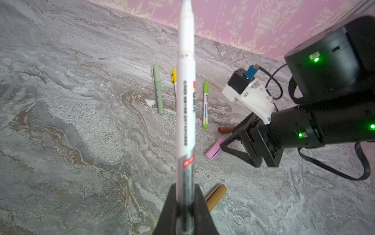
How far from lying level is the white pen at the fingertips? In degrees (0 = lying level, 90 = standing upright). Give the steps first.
Ends: upper x=188, y=0; lower x=184, y=234
Axis, lower to upper (right, down, forward): (0.02, -0.99, -0.11)
Up: (0.34, -0.49, -0.80)
Result: 36 degrees
